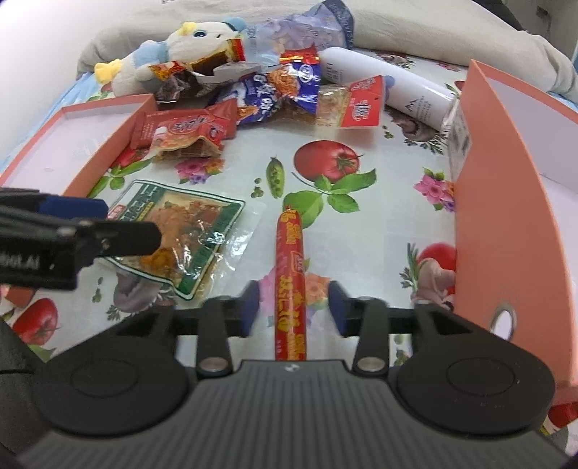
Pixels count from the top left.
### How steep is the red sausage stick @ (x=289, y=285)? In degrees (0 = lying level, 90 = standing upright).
10 degrees

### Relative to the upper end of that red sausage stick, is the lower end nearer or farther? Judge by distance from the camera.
nearer

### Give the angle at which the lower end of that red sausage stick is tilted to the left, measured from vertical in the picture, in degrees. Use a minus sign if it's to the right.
-2

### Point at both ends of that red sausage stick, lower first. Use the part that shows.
(x=292, y=360) and (x=287, y=209)

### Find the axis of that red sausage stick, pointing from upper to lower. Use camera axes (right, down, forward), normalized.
[0.02, 0.75, -0.66]

